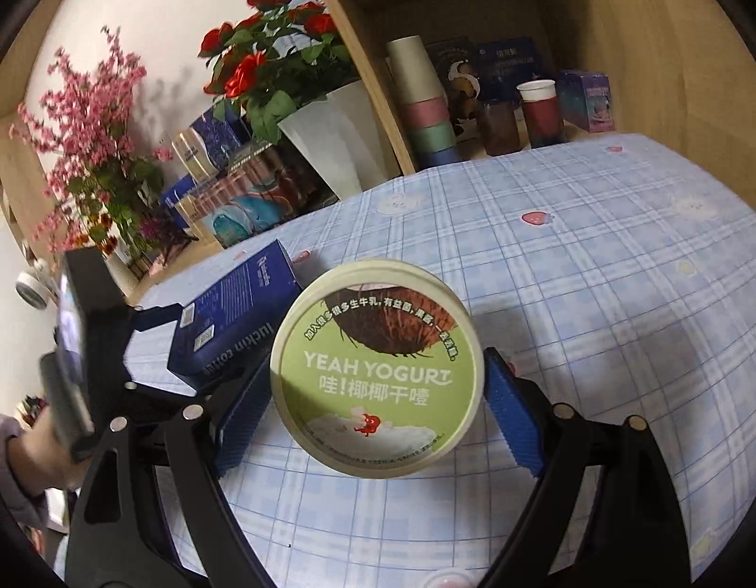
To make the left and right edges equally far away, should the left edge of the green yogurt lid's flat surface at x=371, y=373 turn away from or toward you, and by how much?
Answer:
Turn it 4° toward me
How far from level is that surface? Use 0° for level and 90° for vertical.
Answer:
51°
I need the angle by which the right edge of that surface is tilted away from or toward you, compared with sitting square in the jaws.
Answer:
2° toward
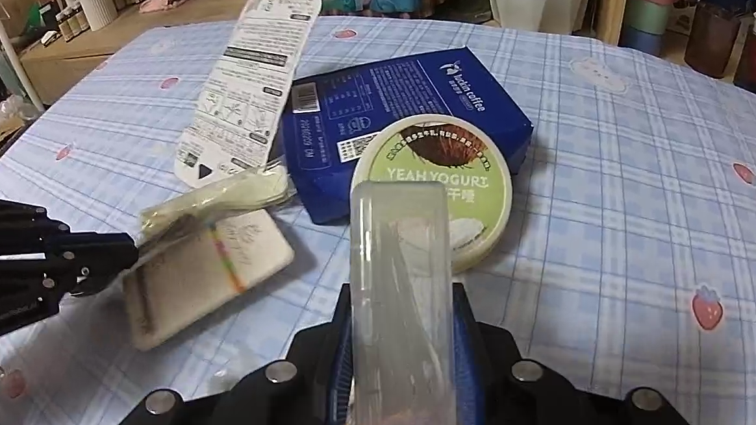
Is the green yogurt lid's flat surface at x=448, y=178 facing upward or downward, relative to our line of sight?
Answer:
Up
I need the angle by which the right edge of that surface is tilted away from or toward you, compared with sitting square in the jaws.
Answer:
5° away
